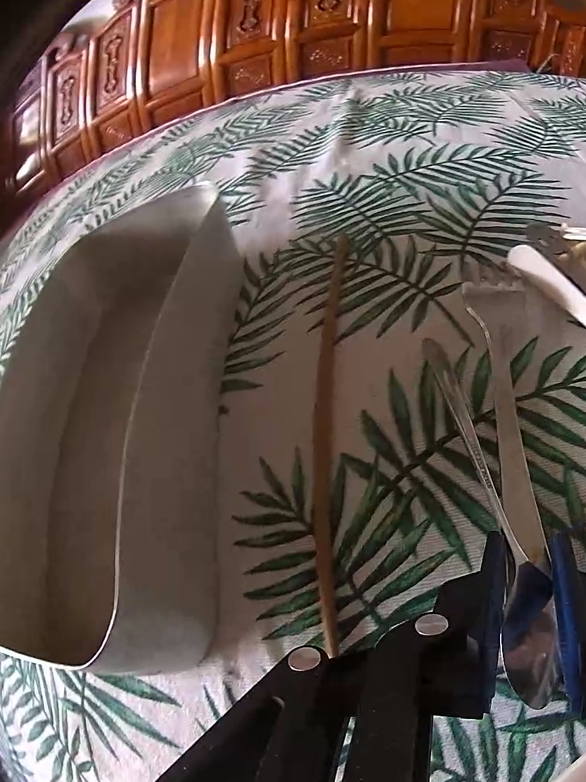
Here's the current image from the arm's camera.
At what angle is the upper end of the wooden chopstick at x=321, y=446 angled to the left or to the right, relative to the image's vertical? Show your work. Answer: Ends: upper x=343, y=235; lower x=336, y=657
Result: right by 1 degree
